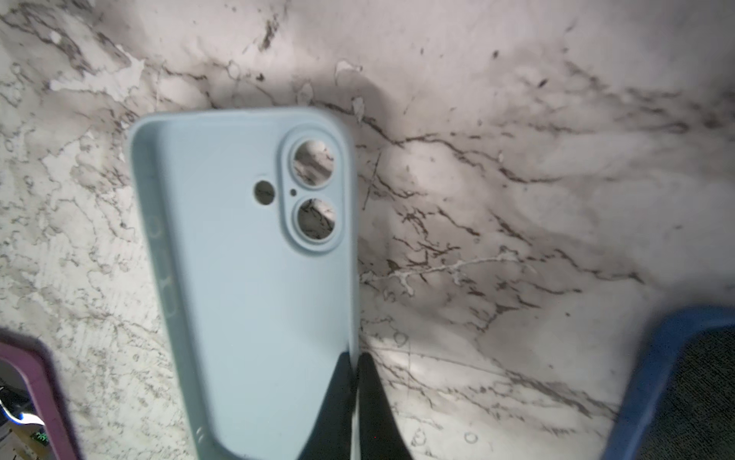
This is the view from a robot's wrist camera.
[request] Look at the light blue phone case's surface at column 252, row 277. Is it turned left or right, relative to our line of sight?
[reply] left
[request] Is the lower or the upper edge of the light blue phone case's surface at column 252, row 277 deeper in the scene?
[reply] the lower edge
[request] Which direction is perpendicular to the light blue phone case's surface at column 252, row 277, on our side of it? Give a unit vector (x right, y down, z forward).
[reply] (-0.18, 0.31, -0.94)
